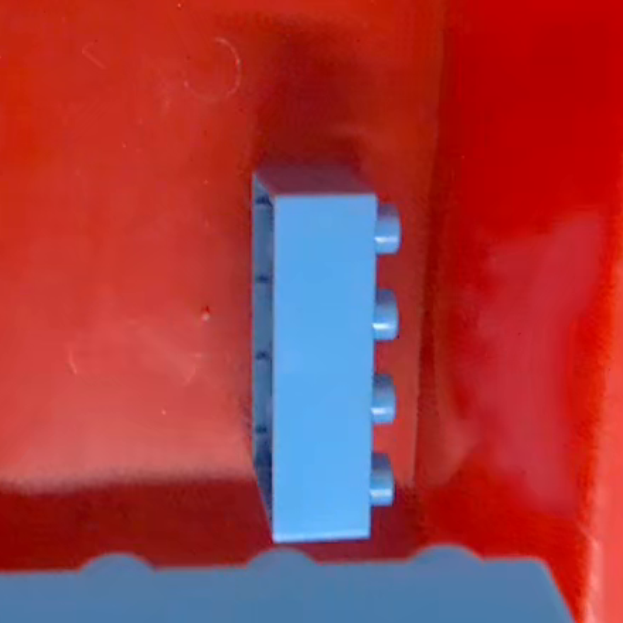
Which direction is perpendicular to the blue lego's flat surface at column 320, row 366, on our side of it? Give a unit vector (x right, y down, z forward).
(0.20, 0.27, -0.94)
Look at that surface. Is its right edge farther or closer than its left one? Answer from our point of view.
Farther.
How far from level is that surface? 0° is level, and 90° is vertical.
1°.
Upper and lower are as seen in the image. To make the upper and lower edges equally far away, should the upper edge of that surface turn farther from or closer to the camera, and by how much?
Turn it 19° farther from the camera.
